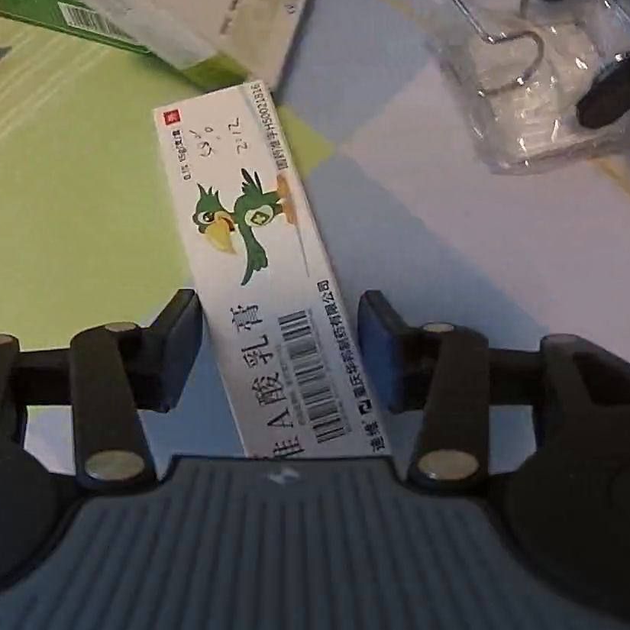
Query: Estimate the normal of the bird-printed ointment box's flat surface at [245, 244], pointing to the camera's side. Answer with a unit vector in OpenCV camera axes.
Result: [0.01, -0.13, -0.99]
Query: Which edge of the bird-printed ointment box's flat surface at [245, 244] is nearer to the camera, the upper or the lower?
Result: the lower edge
